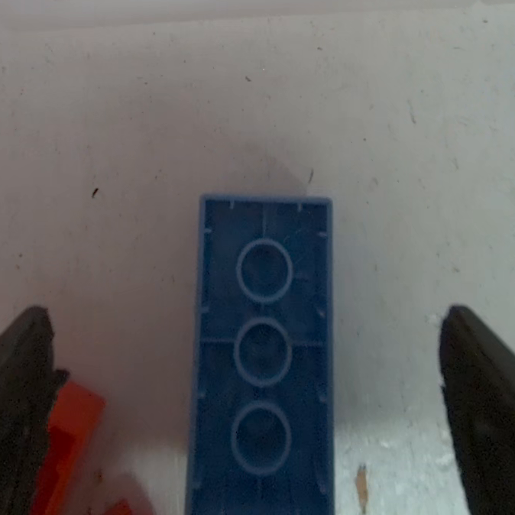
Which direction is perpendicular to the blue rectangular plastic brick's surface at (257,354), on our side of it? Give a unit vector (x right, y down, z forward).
(0.02, 0.17, -0.99)
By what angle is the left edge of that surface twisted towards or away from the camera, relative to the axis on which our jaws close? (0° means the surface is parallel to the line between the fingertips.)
1 deg away from the camera
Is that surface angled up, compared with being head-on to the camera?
no
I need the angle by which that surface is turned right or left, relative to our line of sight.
1 deg right
